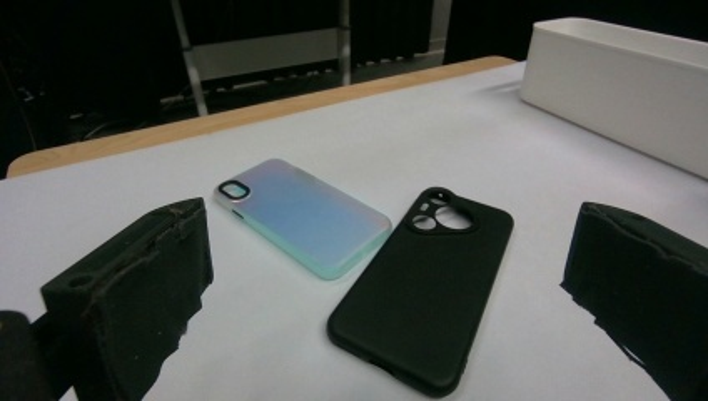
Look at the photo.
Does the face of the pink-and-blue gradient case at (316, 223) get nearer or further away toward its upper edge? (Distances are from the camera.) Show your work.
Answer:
Normal (right, down, forward): x=0.04, y=-0.77, z=-0.64
Result: Further away.
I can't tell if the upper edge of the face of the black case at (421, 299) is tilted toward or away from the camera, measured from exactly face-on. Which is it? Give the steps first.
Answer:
Normal (right, down, forward): x=0.02, y=-0.79, z=-0.61
Result: Away.
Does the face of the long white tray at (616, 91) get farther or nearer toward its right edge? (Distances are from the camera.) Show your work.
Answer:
Normal (right, down, forward): x=-0.87, y=0.34, z=-0.36
Result: Nearer.
